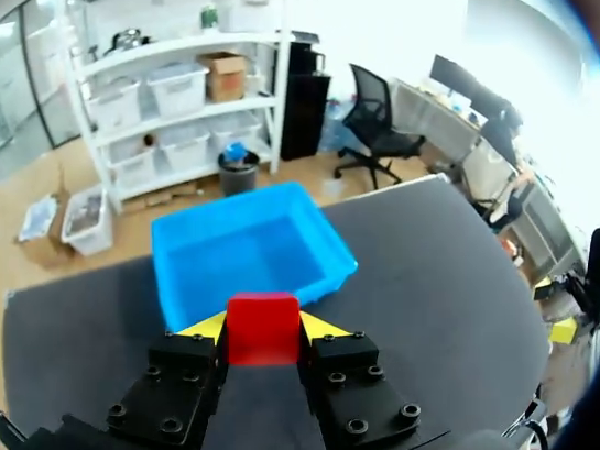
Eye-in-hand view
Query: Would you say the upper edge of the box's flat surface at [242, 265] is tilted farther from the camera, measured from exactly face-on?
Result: Yes.
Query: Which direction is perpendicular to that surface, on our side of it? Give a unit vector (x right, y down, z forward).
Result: [0.18, -0.62, -0.76]
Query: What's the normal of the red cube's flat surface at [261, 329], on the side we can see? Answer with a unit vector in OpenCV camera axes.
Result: [0.15, -0.16, -0.97]
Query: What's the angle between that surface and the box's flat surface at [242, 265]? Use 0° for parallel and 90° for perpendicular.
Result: 29°.
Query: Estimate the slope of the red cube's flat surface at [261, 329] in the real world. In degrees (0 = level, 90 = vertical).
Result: 31°.
